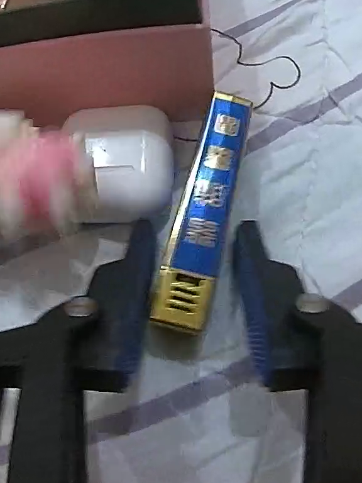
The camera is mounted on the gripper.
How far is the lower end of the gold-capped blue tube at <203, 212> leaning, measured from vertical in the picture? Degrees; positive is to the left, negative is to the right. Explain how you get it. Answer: Ends: lower <172, 328>; upper <233, 95>
Result: 15
